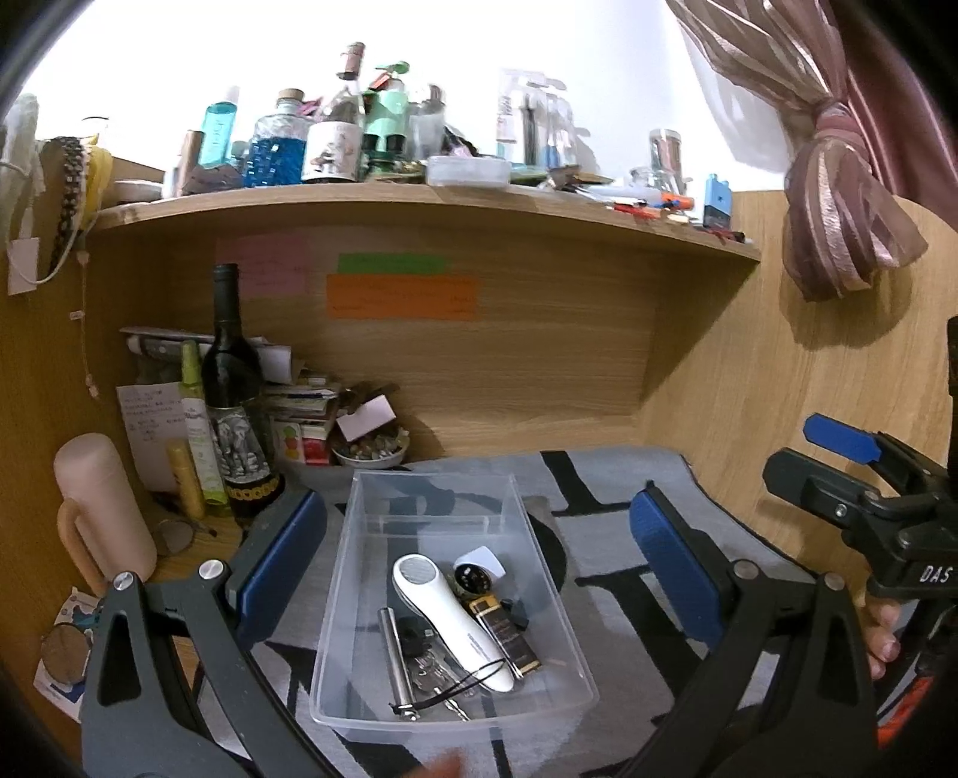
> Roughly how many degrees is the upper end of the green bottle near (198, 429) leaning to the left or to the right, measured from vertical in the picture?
To the left by 10 deg
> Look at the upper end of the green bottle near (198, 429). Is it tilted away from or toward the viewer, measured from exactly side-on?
Toward the viewer
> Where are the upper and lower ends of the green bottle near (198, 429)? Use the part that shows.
(187, 340) and (219, 515)
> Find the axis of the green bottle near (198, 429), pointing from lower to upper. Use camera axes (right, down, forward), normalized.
x=0.08, y=-0.96, z=-0.28
